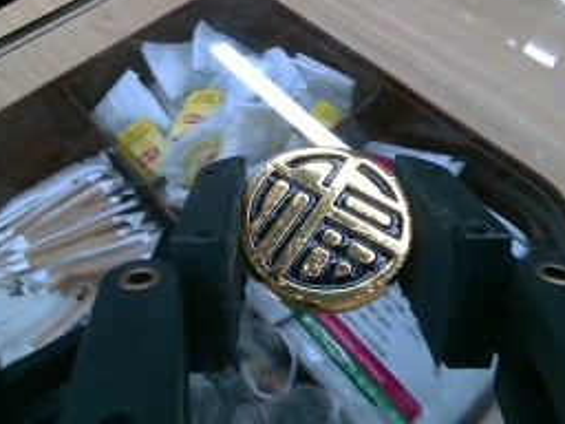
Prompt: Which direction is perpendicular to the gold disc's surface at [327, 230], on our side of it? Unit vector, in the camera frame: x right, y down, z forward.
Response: x=-0.08, y=-0.40, z=-0.91

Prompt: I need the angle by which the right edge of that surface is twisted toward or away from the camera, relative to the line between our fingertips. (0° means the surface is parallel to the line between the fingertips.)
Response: 5° toward the camera

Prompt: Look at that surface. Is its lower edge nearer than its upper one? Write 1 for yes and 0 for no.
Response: 1

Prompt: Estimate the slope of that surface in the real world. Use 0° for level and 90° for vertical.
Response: 5°

